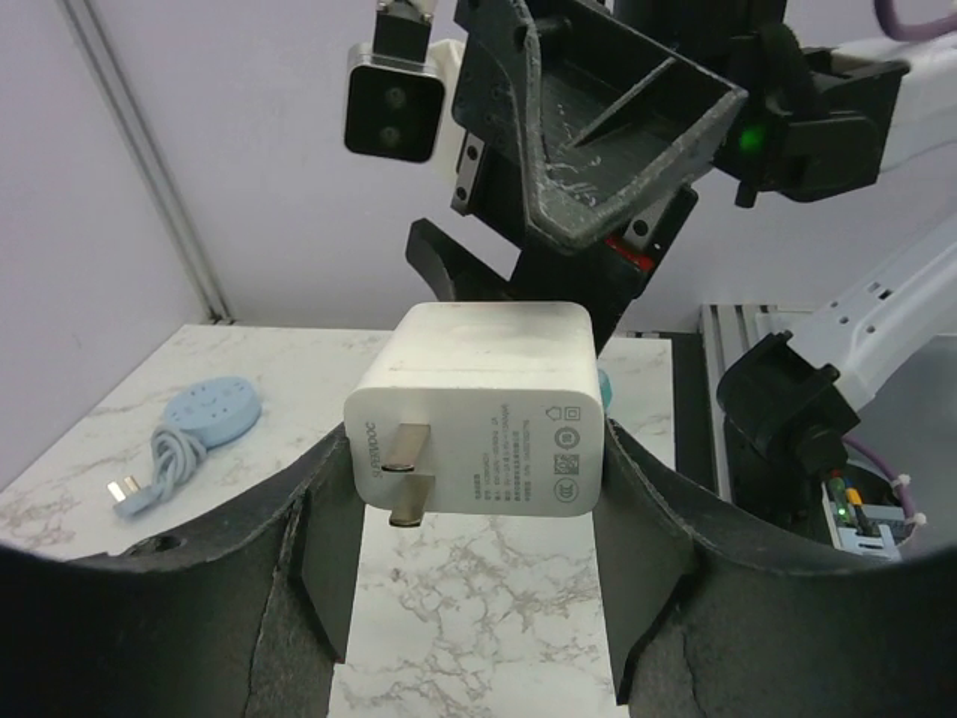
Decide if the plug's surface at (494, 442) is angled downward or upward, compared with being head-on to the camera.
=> downward
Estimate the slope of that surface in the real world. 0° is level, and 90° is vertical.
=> 76°
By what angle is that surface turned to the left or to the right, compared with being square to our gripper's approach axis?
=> to the left by 7°
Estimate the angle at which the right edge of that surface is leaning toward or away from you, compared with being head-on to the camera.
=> toward me by 7°
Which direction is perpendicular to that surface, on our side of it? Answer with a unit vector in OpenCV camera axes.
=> [-0.13, 0.39, -0.91]
